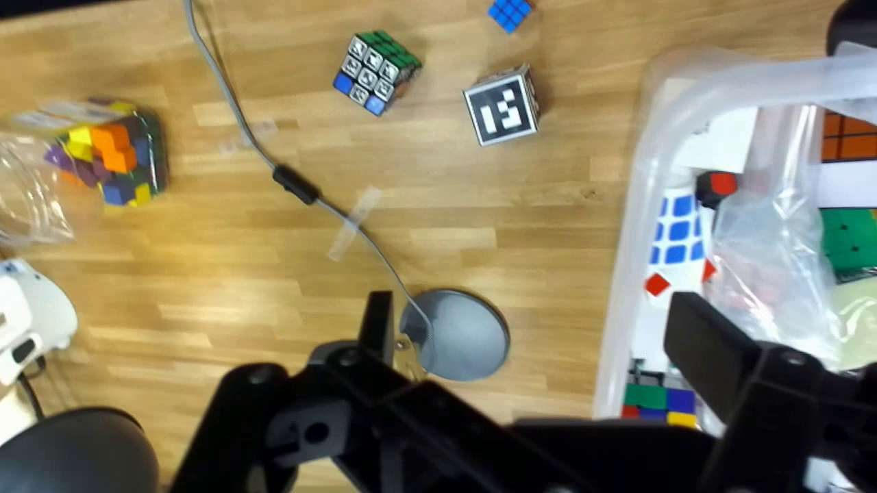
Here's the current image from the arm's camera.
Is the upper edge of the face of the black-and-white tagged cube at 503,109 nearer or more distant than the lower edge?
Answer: Nearer
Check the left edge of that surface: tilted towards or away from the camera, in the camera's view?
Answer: Away from the camera
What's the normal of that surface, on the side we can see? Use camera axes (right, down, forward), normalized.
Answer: x=-0.28, y=0.45, z=-0.85
